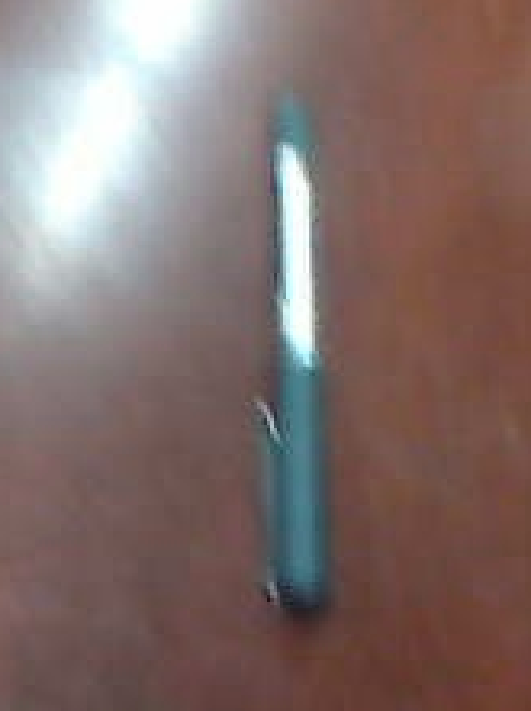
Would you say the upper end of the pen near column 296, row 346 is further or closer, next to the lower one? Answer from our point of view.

Further

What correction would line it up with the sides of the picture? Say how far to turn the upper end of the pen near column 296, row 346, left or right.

Turn it 1 deg right

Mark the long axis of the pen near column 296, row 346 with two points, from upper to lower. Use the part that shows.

column 292, row 97 and column 299, row 613

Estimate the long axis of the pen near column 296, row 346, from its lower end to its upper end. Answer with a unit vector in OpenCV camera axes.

(-0.02, -0.86, 0.51)

